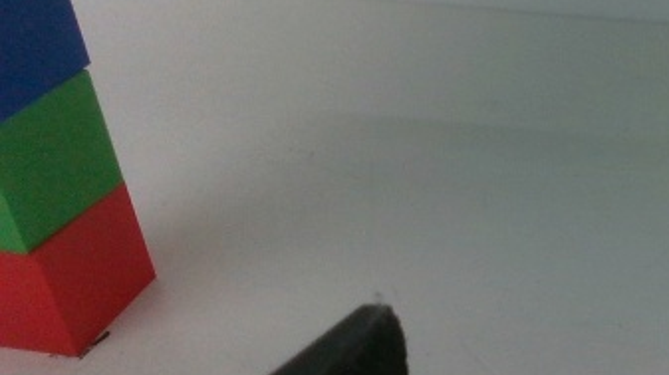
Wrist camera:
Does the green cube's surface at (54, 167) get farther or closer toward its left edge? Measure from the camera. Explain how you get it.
Normal (right, down, forward): (0.85, 0.20, -0.49)
Result: closer
